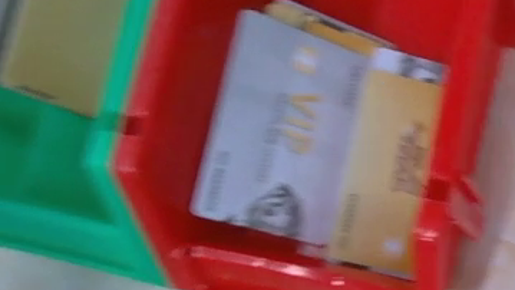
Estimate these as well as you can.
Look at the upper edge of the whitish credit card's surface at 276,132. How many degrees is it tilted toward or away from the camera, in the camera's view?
Away by 8 degrees.
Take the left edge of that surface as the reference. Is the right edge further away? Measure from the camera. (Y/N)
Y
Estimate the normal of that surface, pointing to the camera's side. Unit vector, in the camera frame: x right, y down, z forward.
x=0.13, y=-0.12, z=-0.99
